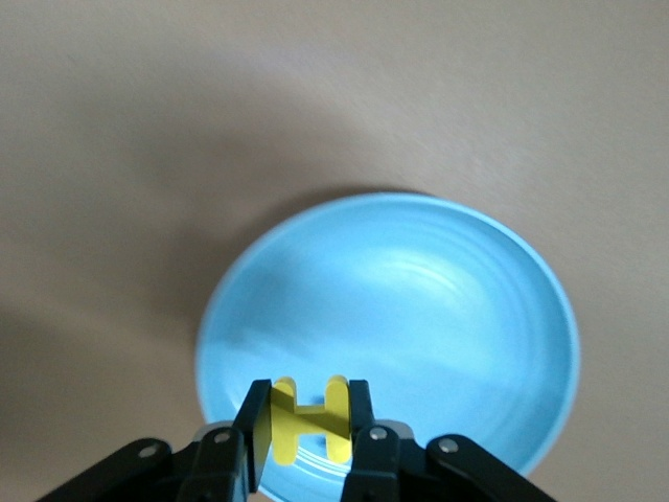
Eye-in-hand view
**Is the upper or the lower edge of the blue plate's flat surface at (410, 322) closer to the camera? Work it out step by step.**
Normal (right, down, forward): [-0.01, 0.26, -0.97]
Result: the upper edge

